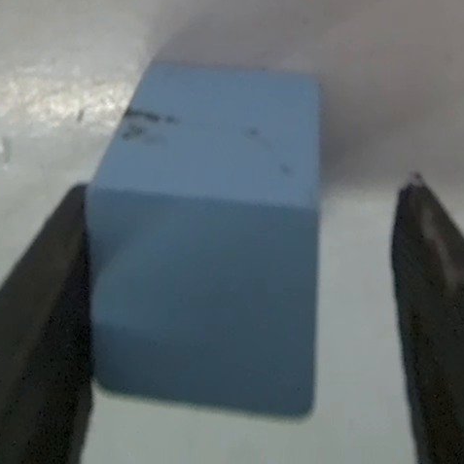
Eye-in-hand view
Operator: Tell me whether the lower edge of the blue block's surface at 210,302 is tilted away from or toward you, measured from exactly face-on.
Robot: away
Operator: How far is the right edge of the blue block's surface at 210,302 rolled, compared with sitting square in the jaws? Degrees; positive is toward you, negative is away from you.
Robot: 4
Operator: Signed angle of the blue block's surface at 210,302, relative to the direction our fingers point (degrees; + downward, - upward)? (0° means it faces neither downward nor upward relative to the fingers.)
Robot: -21
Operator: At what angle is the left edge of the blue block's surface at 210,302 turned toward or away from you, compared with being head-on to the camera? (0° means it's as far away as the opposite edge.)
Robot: away by 7 degrees
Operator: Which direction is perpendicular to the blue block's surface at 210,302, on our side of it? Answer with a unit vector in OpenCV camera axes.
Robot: [-0.07, 0.57, -0.82]
